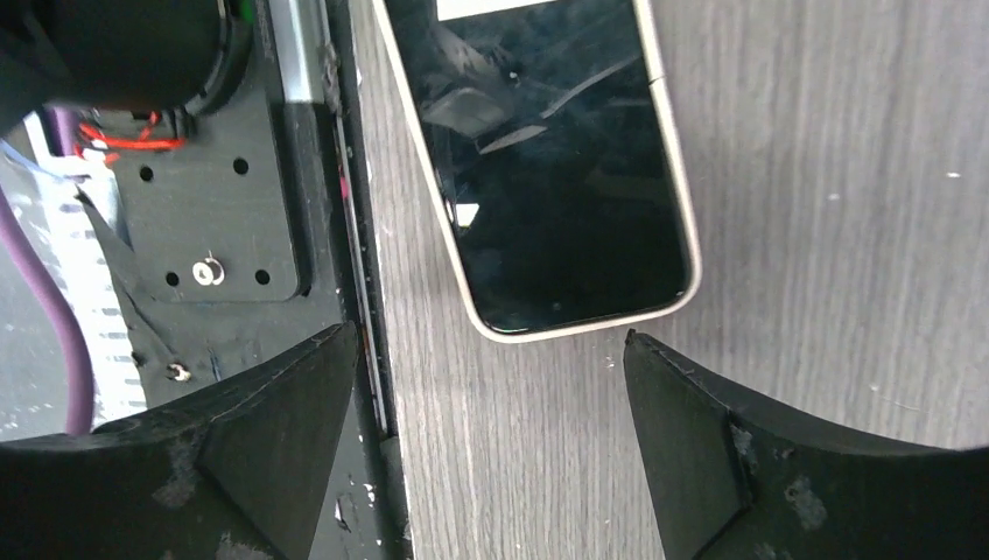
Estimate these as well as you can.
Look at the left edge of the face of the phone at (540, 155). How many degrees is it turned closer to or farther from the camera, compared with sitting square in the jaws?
10 degrees farther

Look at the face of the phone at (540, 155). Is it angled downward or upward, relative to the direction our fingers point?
up

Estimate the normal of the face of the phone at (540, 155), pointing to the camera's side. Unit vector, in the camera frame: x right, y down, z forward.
x=-0.18, y=0.28, z=-0.94

